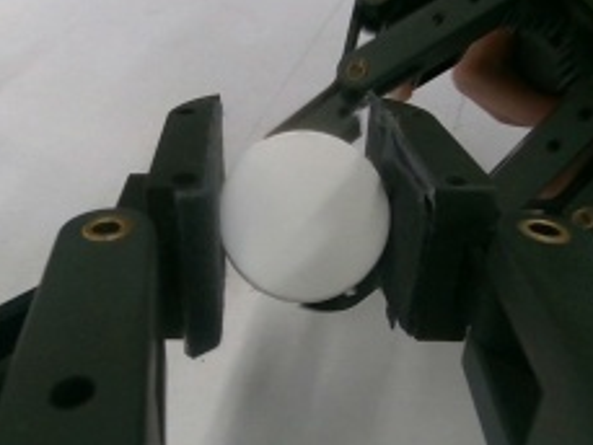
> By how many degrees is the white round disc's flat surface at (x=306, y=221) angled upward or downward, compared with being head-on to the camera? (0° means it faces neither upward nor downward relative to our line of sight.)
up by 8 degrees
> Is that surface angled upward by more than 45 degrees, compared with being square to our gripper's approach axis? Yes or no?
no
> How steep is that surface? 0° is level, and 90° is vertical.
31 degrees
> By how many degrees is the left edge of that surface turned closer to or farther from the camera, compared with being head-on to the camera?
closer by 7 degrees
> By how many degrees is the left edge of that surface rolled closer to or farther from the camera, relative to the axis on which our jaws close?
closer by 1 degree
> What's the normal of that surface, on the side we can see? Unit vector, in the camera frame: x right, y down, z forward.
(0.09, -0.14, -0.99)
